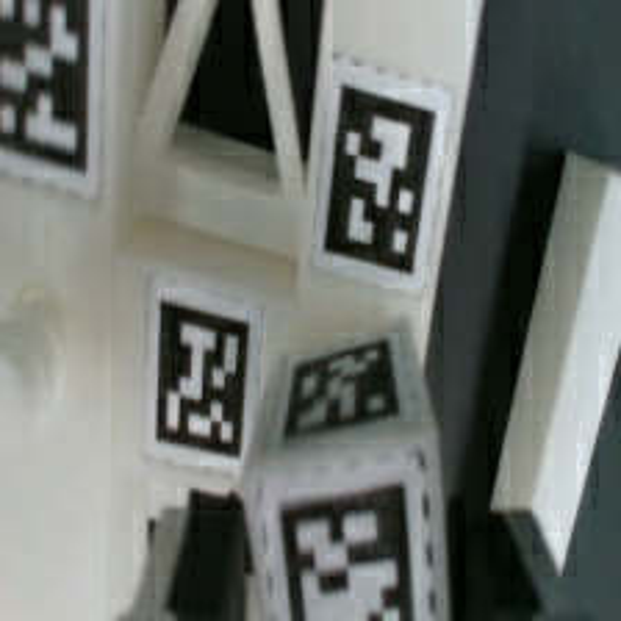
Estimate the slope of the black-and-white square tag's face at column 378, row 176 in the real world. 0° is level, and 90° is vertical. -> 1°.
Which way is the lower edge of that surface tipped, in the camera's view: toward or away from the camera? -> Away.
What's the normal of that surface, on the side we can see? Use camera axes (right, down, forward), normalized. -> x=-0.02, y=0.34, z=-0.94
